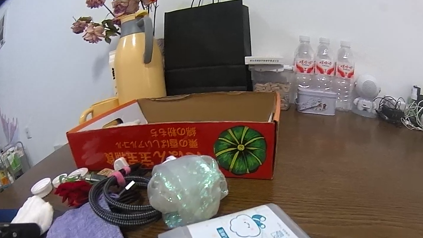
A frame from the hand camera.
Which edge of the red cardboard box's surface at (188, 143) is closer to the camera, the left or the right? the right edge
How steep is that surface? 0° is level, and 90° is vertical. 88 deg
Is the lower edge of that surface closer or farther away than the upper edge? farther away
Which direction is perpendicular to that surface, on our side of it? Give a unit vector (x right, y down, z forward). x=-0.27, y=0.31, z=-0.91
